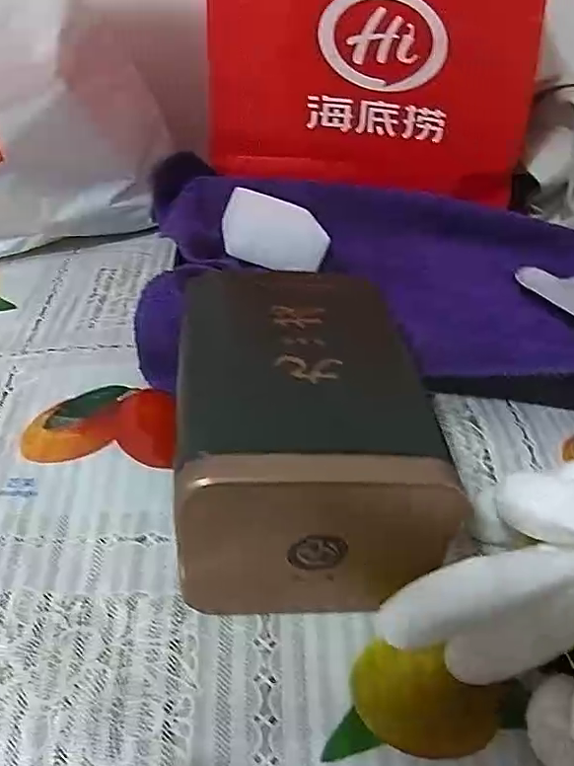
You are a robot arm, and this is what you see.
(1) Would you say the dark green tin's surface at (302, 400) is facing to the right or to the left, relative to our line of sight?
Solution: right
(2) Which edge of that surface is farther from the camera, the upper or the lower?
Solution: upper
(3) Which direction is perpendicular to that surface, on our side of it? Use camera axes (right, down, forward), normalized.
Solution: [0.08, -0.79, -0.61]
